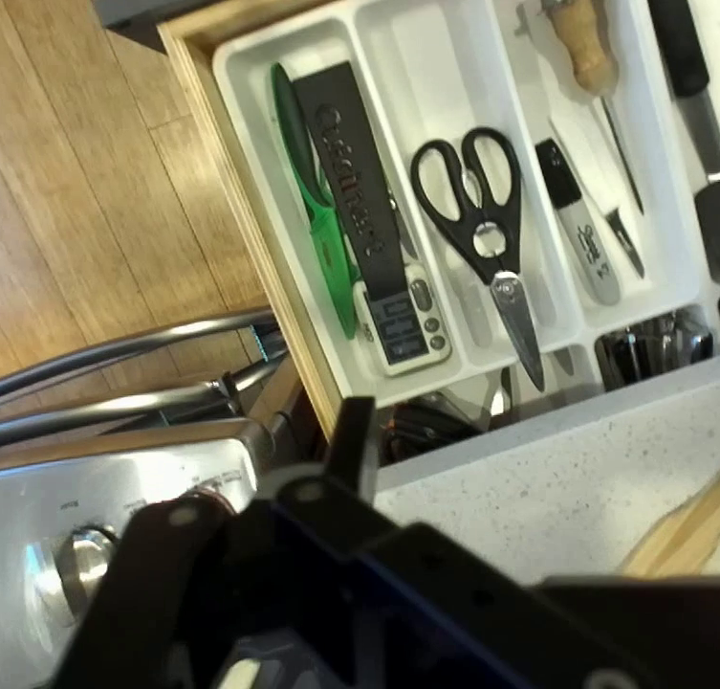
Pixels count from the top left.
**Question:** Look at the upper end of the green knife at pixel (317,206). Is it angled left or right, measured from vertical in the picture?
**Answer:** left

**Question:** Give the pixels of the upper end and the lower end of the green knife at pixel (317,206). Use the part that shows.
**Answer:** (273,64) and (358,336)

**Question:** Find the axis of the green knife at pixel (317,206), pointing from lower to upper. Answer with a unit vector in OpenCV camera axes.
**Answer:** (-0.29, -0.93, -0.22)

